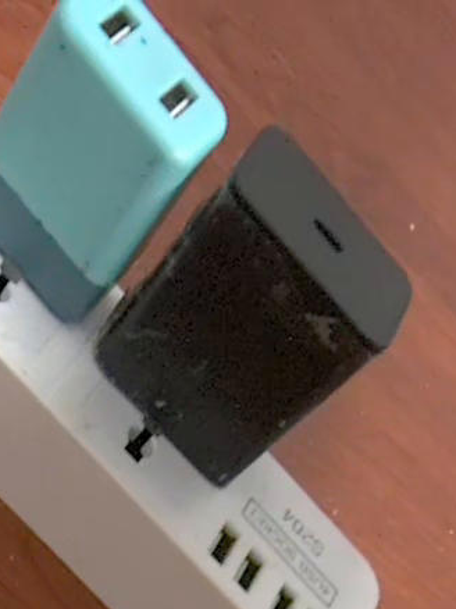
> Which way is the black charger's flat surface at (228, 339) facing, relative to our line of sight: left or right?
left
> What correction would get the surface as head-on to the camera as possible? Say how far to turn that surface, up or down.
turn it up by 25 degrees
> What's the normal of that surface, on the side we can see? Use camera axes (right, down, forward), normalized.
[-0.23, 0.38, -0.90]
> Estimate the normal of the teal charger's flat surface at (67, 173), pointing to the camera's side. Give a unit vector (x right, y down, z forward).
[-0.28, 0.34, -0.90]
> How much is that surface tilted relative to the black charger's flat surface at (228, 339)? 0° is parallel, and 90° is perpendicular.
4 degrees
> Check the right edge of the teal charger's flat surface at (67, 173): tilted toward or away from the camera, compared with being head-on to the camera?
toward the camera
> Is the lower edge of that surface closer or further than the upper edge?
further
